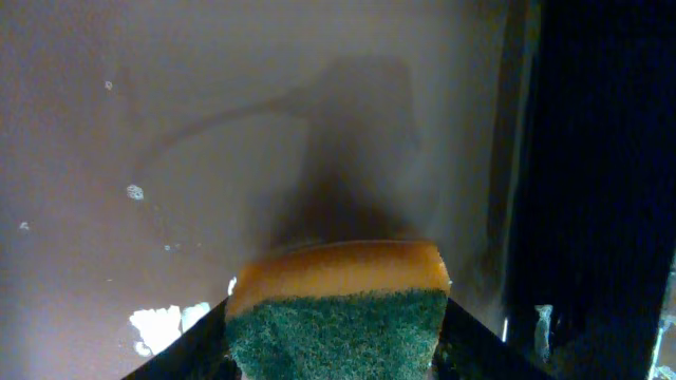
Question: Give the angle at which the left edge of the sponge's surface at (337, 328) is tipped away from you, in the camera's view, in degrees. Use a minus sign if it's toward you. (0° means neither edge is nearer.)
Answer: 0

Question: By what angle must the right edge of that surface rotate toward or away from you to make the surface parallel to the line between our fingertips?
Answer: 0°

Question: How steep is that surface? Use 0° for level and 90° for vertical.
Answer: 2°

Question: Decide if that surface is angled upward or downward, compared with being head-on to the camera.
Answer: down

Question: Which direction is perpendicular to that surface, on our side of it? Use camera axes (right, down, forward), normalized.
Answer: [0.00, 0.18, -0.98]

